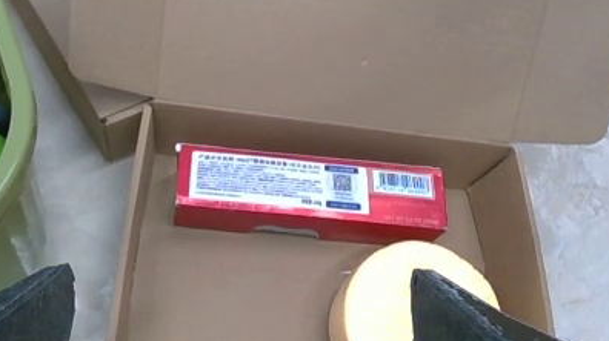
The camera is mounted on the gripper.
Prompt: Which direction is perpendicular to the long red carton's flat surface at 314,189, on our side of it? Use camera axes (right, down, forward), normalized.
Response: [0.22, -0.45, -0.87]

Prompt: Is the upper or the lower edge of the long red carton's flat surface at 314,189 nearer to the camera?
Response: Lower

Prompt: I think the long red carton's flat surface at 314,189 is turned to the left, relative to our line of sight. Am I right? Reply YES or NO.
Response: NO

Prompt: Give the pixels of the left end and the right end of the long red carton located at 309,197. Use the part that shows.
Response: 173,183 and 448,212

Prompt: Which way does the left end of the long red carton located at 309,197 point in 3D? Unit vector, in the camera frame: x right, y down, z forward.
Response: [-0.98, -0.11, -0.18]

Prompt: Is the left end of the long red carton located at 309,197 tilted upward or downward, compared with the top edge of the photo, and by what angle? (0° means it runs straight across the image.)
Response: 6 deg up

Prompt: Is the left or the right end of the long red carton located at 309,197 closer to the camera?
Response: Left

